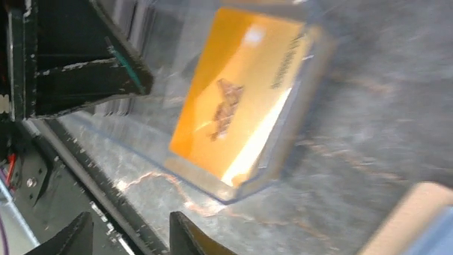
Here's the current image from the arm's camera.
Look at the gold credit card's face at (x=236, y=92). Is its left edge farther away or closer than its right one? farther away
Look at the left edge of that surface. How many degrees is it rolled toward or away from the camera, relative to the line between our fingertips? away by 42°
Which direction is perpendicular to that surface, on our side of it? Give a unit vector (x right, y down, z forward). (-0.45, 0.00, -0.89)
